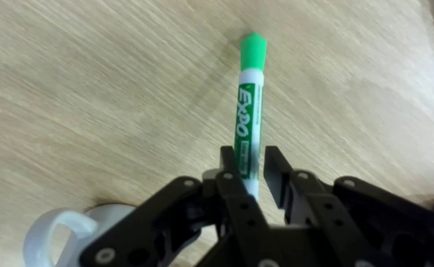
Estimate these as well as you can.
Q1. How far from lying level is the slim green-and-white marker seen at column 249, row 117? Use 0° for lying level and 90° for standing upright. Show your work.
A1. Ends: upper column 254, row 32; lower column 245, row 198
Axis, lower to upper (right, down, forward): [0.07, -0.99, 0.11]
Up: [0.03, 0.46, -0.89]
Result: 34 degrees

